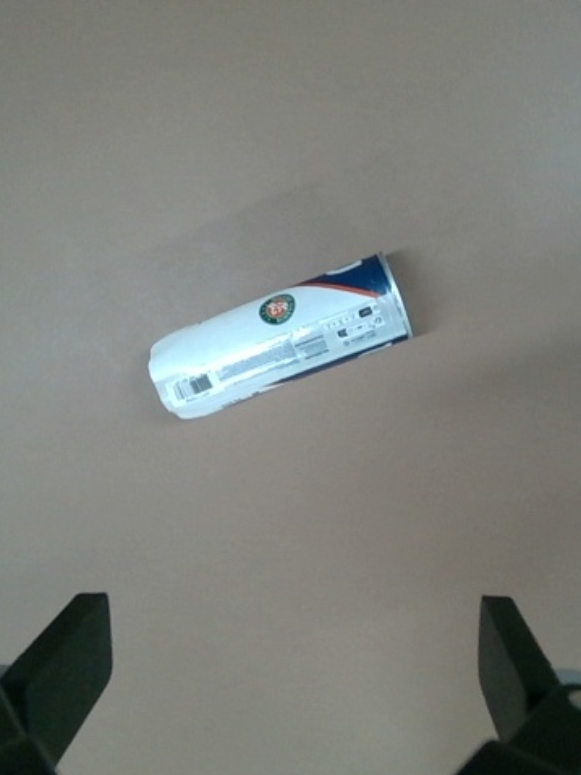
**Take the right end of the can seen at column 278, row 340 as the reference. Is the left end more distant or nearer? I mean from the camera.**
more distant

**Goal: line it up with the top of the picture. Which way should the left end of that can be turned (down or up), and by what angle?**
turn it up by 24 degrees

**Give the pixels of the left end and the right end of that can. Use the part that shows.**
column 157, row 393 and column 398, row 288

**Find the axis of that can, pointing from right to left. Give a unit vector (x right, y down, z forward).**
(-0.90, 0.39, 0.18)

